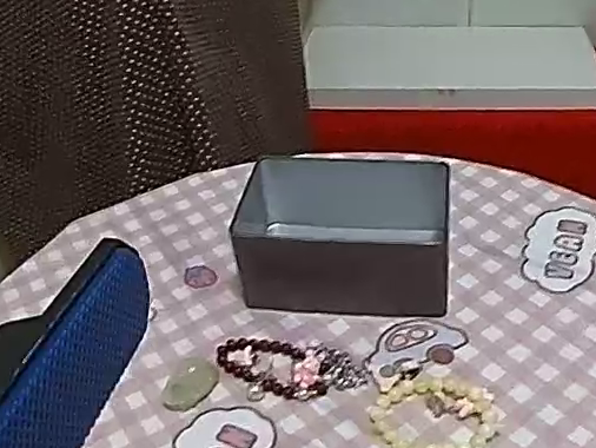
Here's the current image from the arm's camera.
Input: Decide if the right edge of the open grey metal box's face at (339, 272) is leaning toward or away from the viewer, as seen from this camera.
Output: Toward
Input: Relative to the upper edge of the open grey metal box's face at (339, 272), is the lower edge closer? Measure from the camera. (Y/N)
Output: N
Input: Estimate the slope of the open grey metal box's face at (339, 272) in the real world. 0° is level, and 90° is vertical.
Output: 89°
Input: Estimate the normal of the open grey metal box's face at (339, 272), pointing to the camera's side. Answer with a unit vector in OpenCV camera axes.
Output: (-0.18, 0.62, -0.76)
